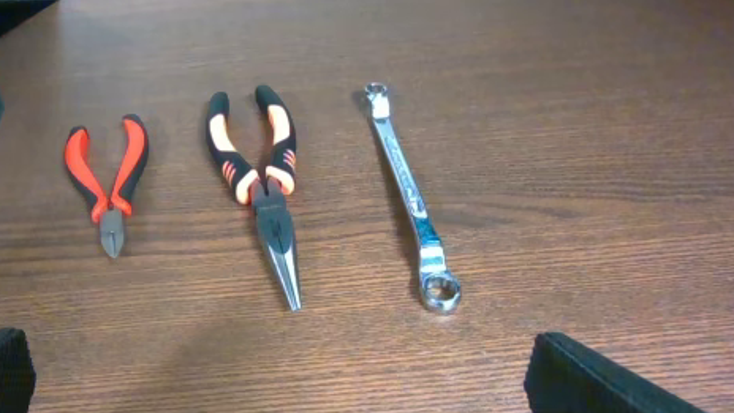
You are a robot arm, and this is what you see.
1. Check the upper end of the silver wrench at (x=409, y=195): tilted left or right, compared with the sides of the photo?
Left
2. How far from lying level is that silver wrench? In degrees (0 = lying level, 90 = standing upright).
1°
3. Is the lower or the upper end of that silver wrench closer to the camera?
The lower end
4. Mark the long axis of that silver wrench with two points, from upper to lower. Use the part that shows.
(x=368, y=84) and (x=452, y=312)
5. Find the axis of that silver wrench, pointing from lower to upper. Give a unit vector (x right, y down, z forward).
[-0.21, -0.75, 0.63]
